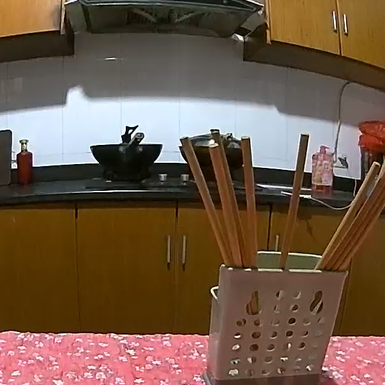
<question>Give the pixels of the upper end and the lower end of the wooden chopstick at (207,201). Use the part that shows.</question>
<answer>(183,137) and (229,265)</answer>
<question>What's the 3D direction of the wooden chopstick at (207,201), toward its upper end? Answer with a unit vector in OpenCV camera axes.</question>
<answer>[-0.33, -0.91, -0.26]</answer>
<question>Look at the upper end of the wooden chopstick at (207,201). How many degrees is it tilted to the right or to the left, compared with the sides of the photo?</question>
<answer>Left by 20 deg</answer>
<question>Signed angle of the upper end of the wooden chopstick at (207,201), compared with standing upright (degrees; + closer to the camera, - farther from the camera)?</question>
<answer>13</answer>
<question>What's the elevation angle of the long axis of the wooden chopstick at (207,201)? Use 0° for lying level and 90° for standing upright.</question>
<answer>65 deg</answer>
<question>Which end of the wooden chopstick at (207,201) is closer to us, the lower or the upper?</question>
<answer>Upper</answer>
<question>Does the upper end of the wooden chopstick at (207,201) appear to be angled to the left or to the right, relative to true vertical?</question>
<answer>Left</answer>
